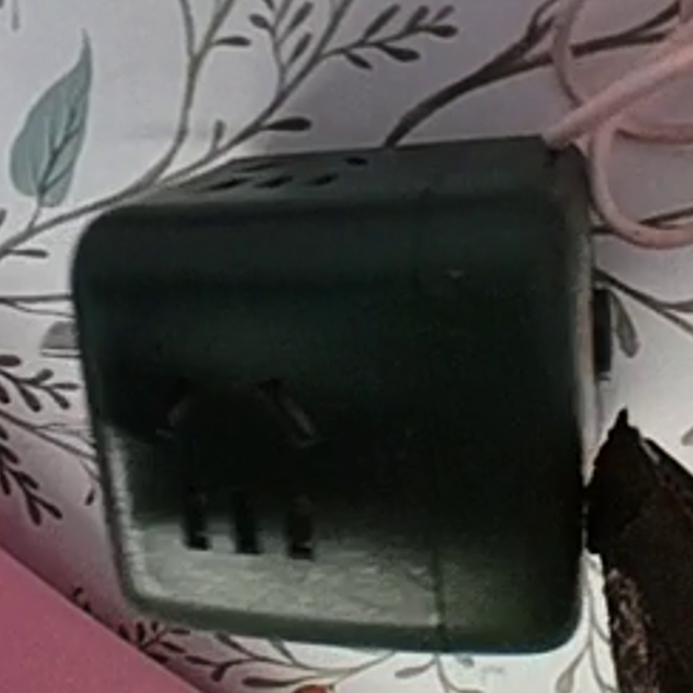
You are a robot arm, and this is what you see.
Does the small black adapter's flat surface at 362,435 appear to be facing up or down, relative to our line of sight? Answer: down
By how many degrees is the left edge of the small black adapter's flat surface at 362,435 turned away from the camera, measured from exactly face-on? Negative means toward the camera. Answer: 16
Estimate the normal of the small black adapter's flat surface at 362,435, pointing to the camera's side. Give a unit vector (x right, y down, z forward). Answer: (-0.27, 0.33, -0.90)
